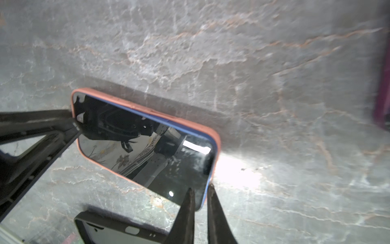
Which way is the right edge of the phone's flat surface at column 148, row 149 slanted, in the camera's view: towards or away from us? Towards us
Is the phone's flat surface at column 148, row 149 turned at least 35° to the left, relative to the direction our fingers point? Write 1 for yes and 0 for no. 0
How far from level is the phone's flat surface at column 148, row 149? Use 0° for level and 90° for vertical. 1°
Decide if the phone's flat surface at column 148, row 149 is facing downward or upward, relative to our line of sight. Downward
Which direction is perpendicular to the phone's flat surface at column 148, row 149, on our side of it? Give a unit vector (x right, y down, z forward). (-0.33, 0.31, -0.89)
